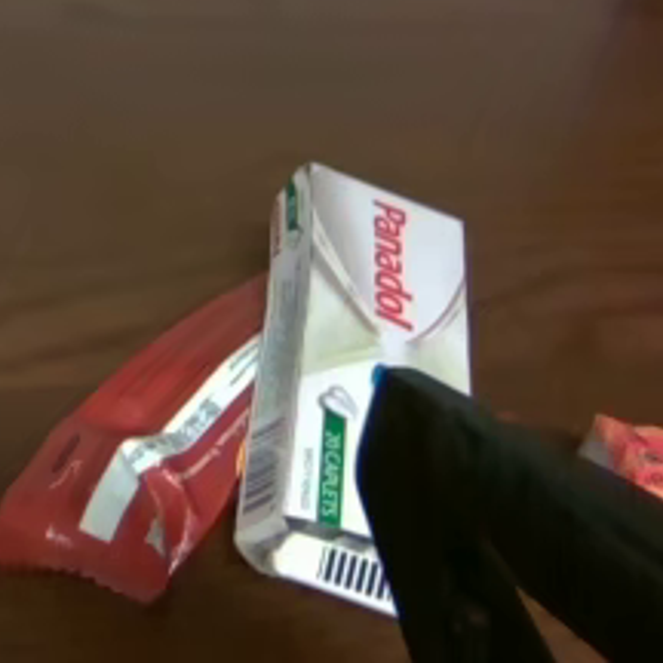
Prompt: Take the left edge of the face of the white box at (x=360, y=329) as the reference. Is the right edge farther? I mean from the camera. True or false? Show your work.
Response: Normal (right, down, forward): [0.49, -0.47, -0.73]
Result: True

